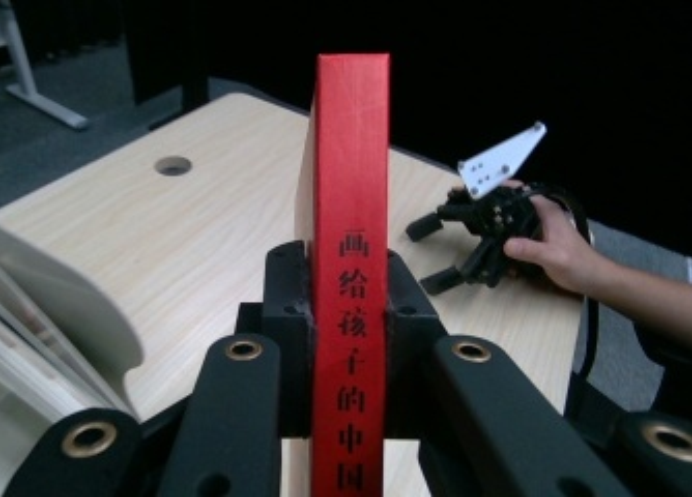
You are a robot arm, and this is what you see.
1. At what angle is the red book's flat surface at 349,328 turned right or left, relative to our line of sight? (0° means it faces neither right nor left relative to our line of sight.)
right by 10°
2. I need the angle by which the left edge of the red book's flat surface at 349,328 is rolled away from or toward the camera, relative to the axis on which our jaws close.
toward by 3°
